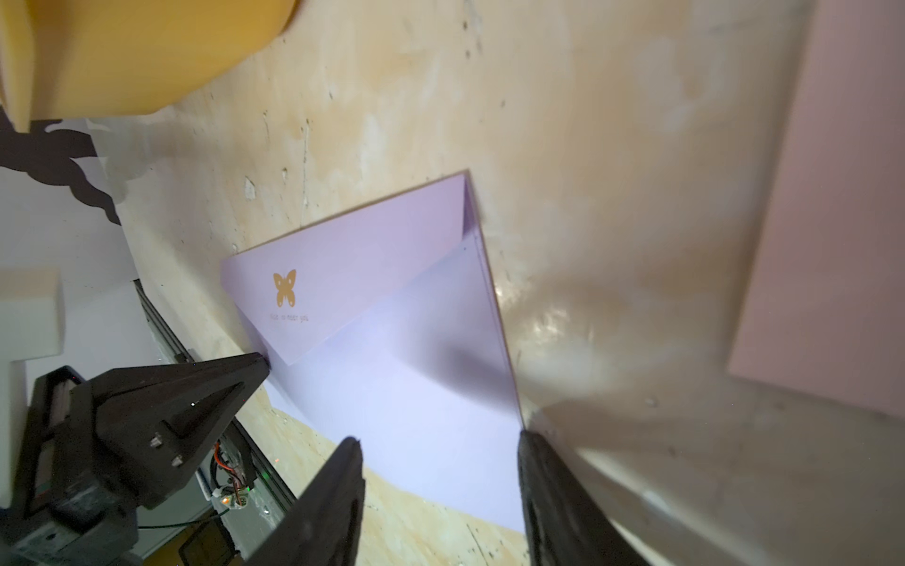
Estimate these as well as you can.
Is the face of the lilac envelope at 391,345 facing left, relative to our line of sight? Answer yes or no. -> yes
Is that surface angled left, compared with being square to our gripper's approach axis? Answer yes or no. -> yes
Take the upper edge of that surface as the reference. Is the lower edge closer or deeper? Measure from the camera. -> deeper
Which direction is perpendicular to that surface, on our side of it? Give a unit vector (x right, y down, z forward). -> [-0.58, 0.33, -0.75]
